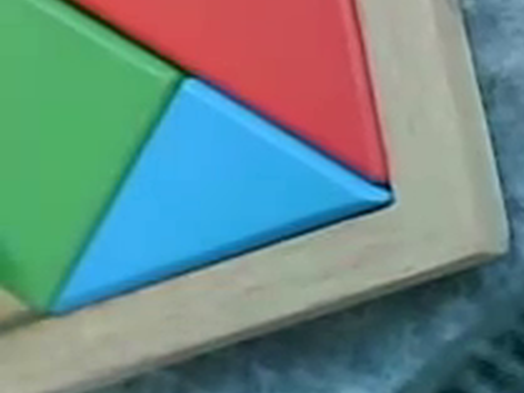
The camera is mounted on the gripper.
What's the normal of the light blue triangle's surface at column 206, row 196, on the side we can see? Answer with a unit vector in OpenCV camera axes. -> (-0.56, -0.03, -0.83)
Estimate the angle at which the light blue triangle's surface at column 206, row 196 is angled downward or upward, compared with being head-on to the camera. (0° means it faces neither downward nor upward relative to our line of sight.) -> up by 2 degrees
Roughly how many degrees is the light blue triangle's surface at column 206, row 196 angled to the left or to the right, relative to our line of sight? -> left by 36 degrees
